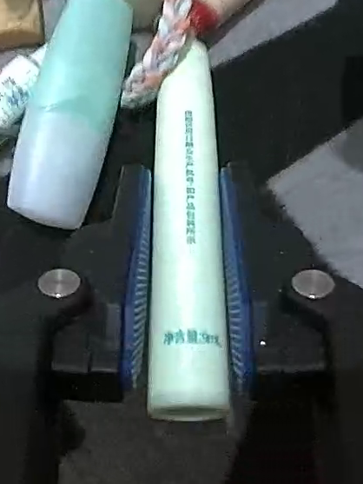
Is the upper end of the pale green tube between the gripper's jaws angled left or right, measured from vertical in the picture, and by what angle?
left by 2 degrees

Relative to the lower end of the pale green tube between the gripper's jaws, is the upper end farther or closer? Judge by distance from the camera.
farther

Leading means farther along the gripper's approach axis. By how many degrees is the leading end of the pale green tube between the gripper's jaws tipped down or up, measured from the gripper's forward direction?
up by 20 degrees

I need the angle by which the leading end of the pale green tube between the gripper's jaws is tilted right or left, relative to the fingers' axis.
left by 1 degree

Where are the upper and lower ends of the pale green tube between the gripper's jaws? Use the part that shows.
[182, 42] and [192, 421]

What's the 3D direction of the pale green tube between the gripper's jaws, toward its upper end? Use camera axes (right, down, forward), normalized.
(-0.01, -0.83, 0.55)

